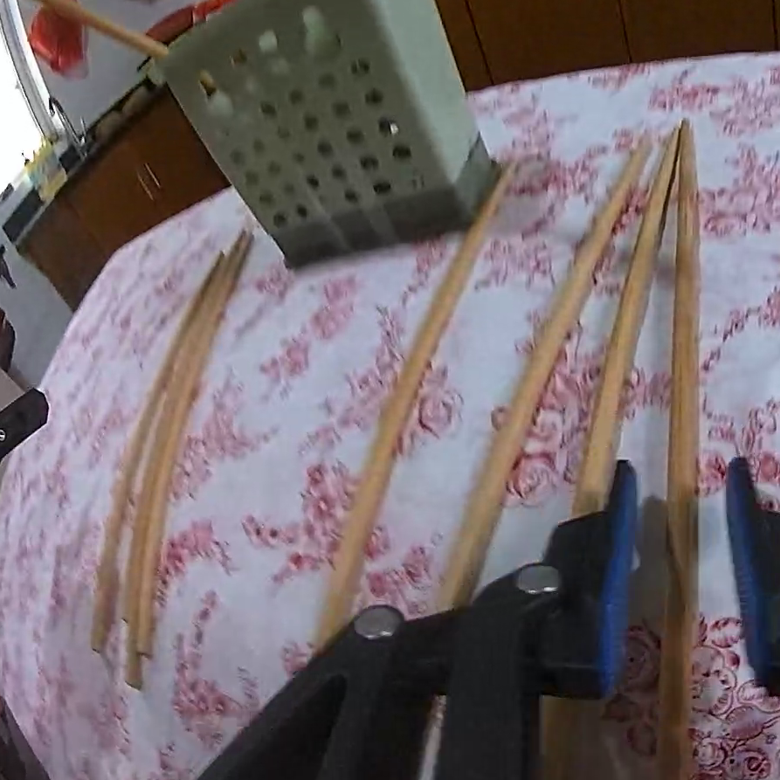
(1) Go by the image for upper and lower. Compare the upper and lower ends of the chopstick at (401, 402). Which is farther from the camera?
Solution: the upper end
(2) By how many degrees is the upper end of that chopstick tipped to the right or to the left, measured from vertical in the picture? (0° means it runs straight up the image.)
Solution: 21° to the right
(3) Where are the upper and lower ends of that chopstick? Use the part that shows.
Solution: (513, 166) and (327, 648)
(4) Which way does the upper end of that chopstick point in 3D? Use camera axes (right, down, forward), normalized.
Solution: (0.37, -0.84, 0.40)
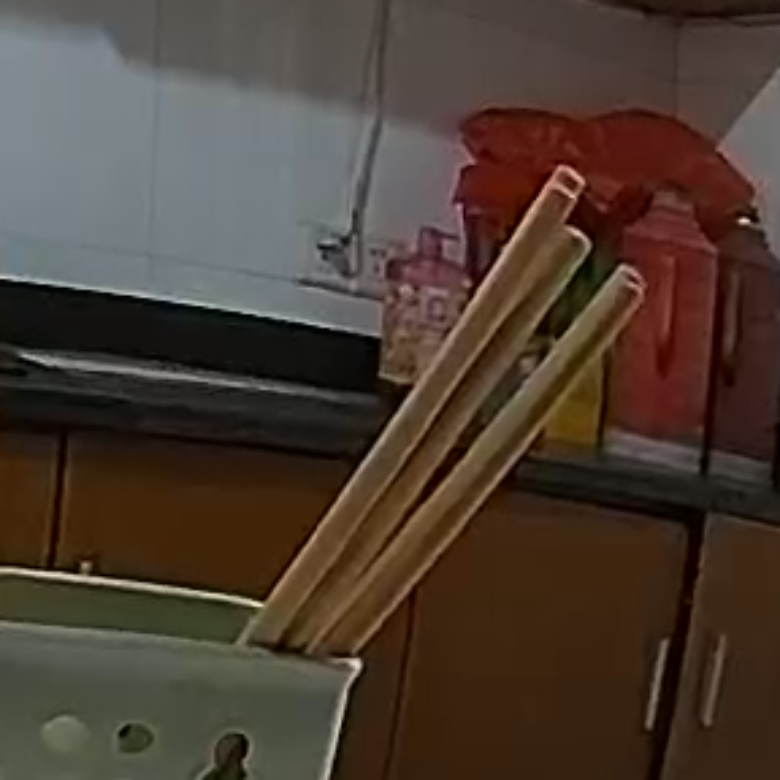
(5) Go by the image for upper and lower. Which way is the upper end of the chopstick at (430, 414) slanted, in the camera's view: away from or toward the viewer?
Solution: toward the viewer
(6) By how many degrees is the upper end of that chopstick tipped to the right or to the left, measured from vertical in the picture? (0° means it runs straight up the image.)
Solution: 35° to the right
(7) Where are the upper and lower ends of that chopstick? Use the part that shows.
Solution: (589, 180) and (262, 647)
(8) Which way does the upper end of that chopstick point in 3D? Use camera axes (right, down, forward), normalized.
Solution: (0.57, -0.78, -0.25)
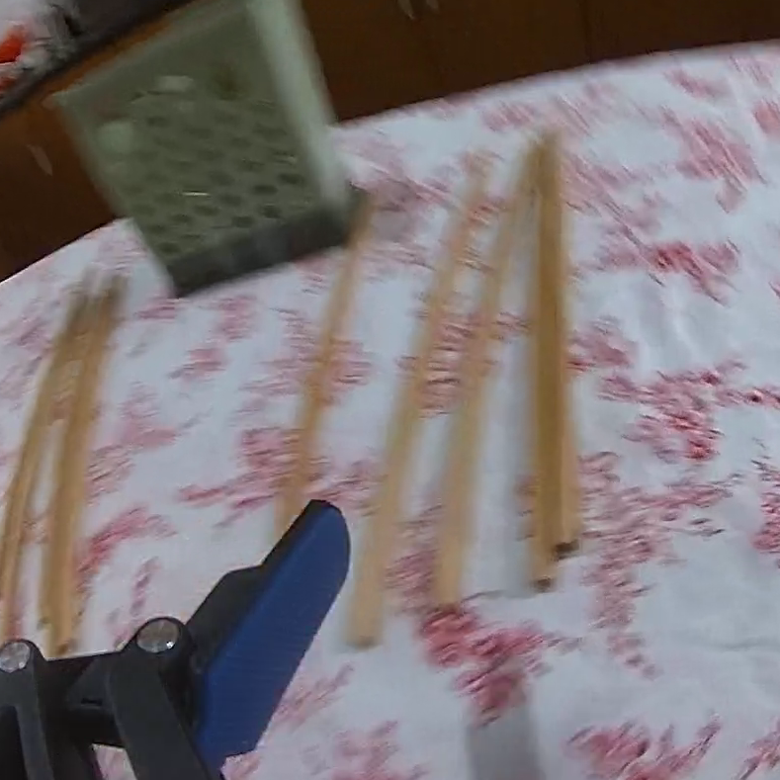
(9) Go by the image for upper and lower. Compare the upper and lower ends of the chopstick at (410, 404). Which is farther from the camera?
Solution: the upper end
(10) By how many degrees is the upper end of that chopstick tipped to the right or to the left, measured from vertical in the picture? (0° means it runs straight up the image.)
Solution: 14° to the right
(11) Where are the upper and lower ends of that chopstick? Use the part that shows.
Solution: (480, 165) and (360, 646)
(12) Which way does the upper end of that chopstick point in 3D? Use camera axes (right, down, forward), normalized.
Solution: (0.23, -0.77, 0.59)
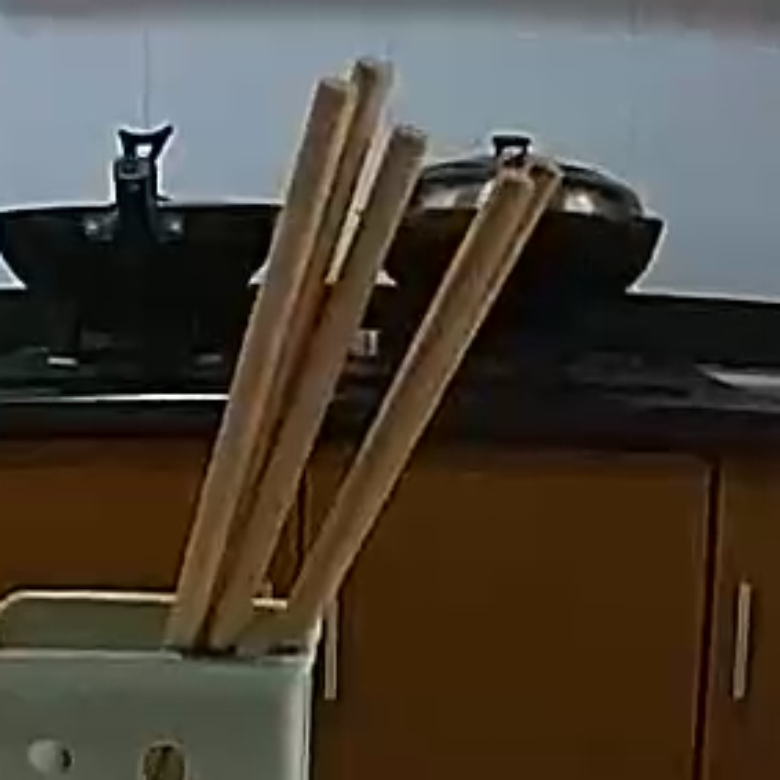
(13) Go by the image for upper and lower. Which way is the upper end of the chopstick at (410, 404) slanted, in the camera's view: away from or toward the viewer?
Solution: toward the viewer
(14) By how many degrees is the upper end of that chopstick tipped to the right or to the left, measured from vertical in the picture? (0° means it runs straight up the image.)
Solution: 27° to the right
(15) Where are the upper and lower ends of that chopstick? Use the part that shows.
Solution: (535, 162) and (286, 648)
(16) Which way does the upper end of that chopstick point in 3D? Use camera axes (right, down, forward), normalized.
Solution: (0.42, -0.85, -0.30)
